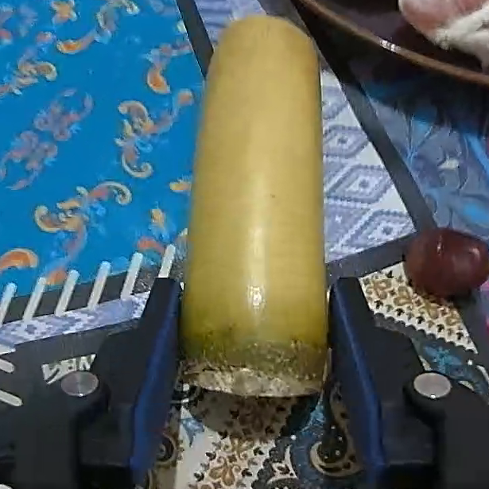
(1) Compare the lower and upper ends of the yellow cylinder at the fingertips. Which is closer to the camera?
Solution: Lower.
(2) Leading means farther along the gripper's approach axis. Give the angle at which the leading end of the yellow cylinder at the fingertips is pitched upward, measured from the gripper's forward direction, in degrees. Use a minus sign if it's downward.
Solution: 42
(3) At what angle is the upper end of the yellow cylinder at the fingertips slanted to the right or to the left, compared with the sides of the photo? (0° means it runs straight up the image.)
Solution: 3 deg right.
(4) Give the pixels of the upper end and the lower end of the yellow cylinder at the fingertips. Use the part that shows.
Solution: (268,15) and (245,397)
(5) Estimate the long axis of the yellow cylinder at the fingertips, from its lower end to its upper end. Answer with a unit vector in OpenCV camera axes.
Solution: (0.06, -0.92, 0.39)
